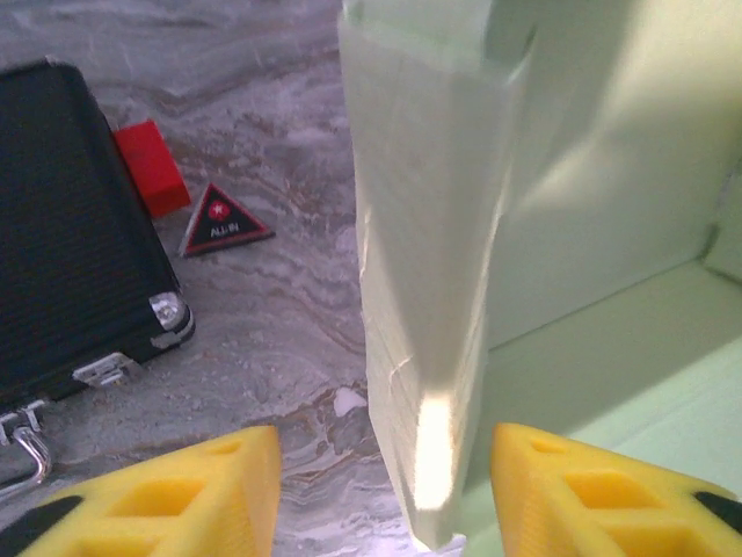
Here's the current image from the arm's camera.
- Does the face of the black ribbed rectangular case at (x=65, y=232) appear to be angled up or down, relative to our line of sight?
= Up
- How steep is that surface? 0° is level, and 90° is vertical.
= 0°
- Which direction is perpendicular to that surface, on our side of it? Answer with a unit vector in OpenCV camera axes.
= x=0.15, y=-0.37, z=-0.92
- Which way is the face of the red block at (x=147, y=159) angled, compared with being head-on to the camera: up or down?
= Up
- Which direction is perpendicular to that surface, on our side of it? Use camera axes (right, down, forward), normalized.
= x=0.17, y=-0.38, z=-0.91
